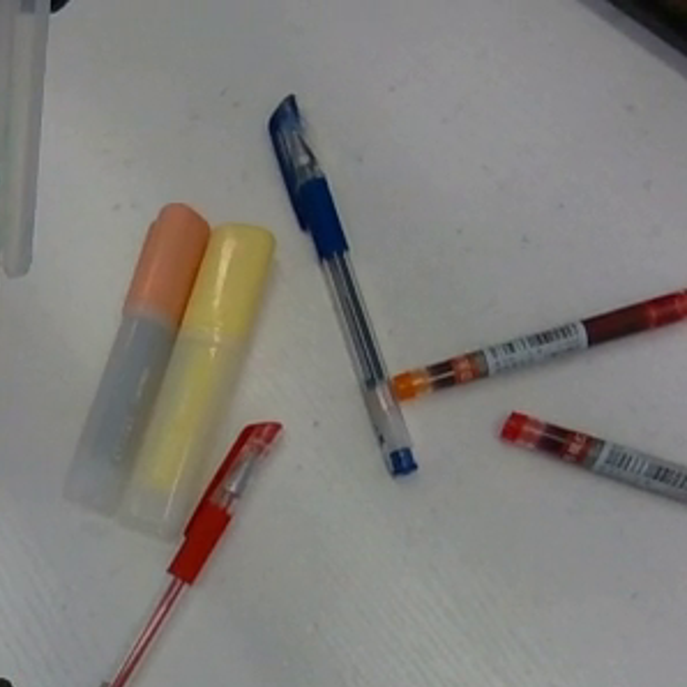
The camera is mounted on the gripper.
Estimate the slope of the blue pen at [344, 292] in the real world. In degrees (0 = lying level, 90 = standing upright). 2 degrees
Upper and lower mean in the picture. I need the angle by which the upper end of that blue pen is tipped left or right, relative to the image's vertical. 19 degrees left
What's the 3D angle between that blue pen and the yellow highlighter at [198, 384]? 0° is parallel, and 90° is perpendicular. 34 degrees
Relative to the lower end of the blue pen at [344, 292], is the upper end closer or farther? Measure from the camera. farther
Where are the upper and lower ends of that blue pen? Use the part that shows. [279, 101] and [405, 475]
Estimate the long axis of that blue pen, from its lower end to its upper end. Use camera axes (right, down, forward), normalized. x=-0.32, y=-0.90, z=0.29
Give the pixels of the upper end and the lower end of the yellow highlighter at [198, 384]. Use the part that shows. [250, 224] and [149, 532]
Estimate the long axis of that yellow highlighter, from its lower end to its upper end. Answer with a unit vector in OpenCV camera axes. x=0.27, y=-0.93, z=0.24
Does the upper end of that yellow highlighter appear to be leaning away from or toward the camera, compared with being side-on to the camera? away from the camera
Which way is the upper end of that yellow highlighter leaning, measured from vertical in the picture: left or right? right
